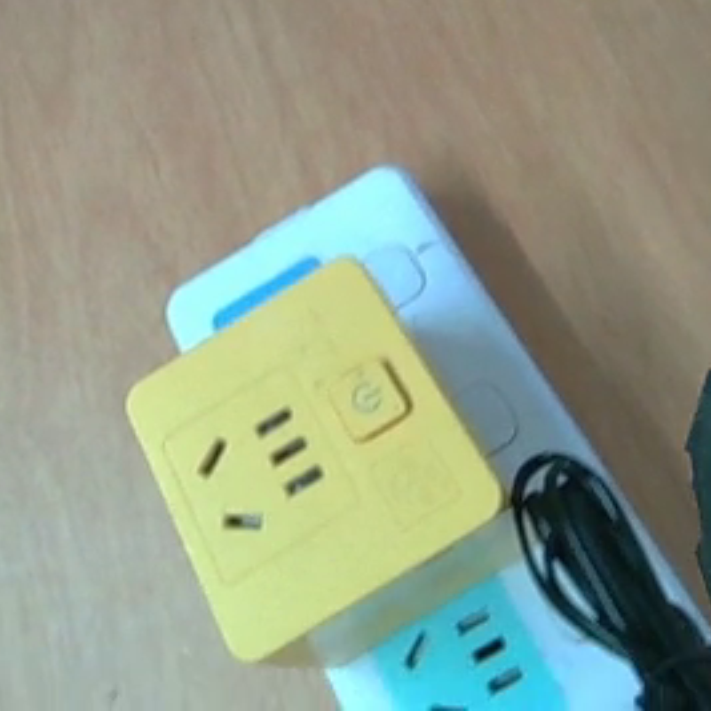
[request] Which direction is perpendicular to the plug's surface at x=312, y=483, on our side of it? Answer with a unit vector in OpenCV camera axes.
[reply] x=-0.23, y=-0.24, z=-0.94
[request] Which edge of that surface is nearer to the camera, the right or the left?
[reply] right
